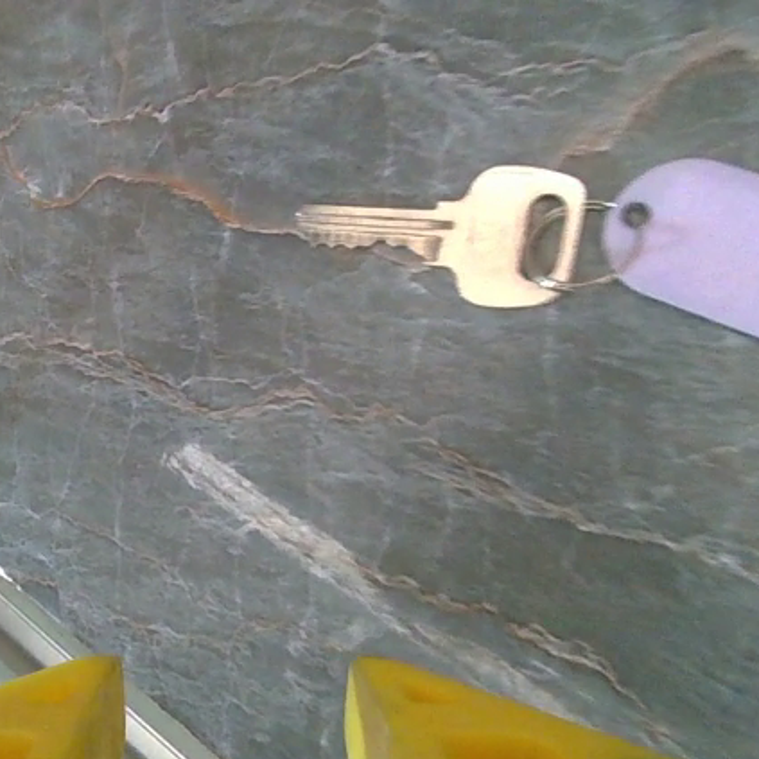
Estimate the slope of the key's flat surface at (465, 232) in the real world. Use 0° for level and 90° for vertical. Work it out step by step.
Normal (right, down, forward): [-0.27, 0.00, -0.96]
Up: [-0.26, 0.01, -0.97]
Result: 1°

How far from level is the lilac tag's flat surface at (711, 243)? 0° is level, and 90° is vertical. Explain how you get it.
Normal (right, down, forward): [-0.25, 0.03, -0.97]
Up: [-0.26, 0.01, -0.97]
Result: 2°

